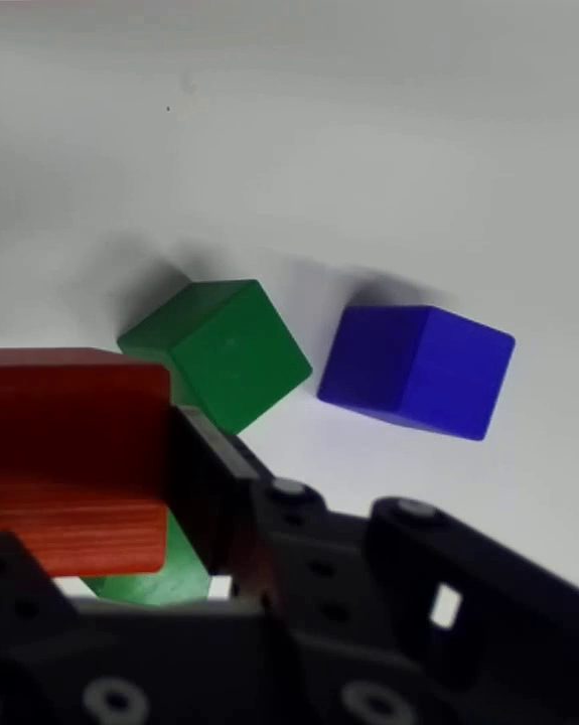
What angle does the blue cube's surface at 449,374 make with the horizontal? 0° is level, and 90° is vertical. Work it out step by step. Normal (right, down, forward): x=0.61, y=0.10, z=-0.78
Up: x=0.61, y=0.08, z=-0.79
Result: 1°.
